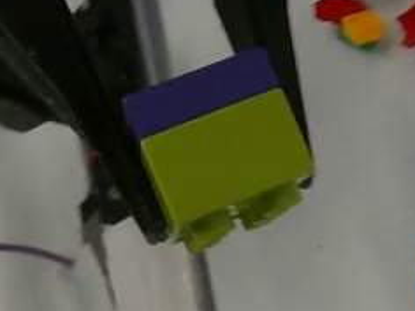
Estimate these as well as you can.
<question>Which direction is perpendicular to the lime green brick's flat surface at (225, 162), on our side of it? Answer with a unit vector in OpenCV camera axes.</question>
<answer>x=0.06, y=-0.20, z=-0.98</answer>
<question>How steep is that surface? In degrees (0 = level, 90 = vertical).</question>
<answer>51 degrees</answer>
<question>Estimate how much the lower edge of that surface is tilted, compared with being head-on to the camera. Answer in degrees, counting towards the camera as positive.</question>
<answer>11</answer>
